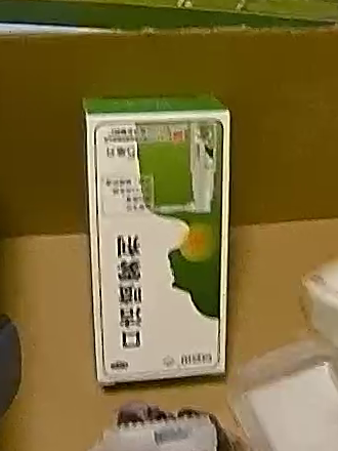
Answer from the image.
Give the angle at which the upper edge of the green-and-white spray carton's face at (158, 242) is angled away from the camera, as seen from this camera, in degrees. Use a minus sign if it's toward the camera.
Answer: -20
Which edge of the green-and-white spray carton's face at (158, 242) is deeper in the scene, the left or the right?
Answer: right
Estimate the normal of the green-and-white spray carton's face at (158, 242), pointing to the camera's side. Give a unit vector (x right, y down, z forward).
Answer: [0.18, 0.31, -0.93]
